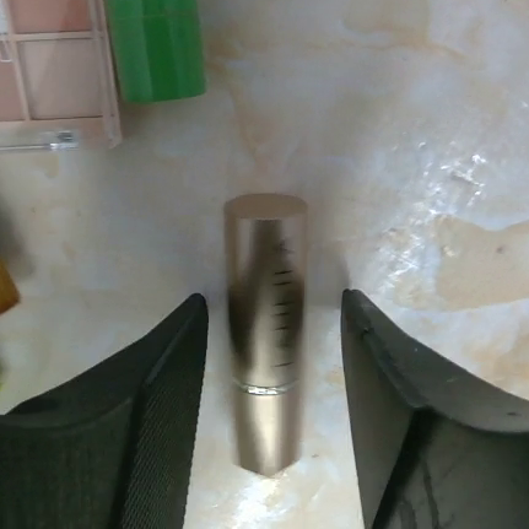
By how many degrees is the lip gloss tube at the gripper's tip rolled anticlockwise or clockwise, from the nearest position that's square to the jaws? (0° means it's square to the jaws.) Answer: 0°
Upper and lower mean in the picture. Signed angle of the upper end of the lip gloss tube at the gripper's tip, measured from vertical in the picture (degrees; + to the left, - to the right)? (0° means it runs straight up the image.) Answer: 1
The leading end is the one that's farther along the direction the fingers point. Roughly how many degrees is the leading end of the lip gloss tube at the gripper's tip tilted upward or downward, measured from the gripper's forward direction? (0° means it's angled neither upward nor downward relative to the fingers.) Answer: 64° upward
